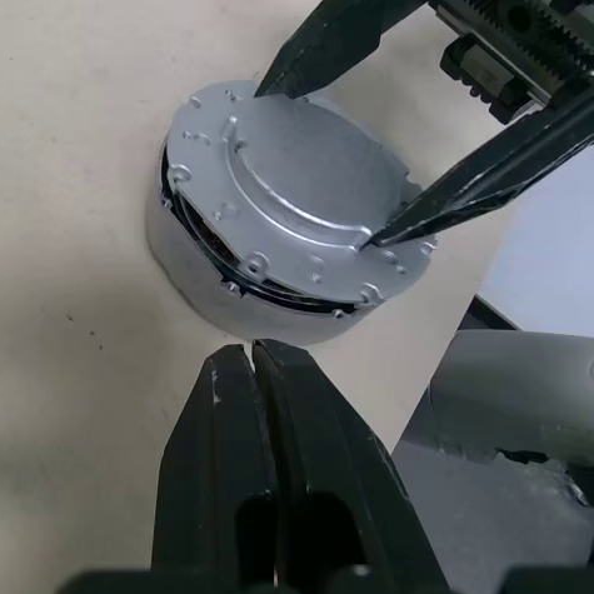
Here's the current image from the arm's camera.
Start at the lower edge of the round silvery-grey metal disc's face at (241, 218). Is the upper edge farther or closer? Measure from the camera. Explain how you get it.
Normal (right, down, forward): [0.41, -0.42, -0.81]
Result: farther

